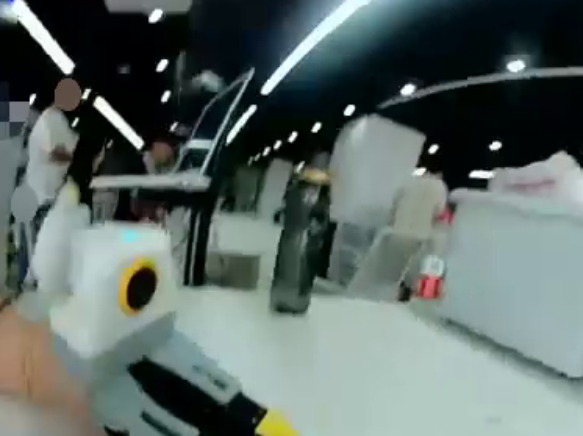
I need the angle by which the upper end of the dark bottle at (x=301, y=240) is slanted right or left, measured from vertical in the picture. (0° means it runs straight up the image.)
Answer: 10° right
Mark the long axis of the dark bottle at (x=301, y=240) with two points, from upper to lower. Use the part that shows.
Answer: (x=315, y=168) and (x=290, y=313)
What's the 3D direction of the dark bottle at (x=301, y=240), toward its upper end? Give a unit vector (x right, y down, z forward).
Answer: x=0.16, y=-0.99, z=0.02
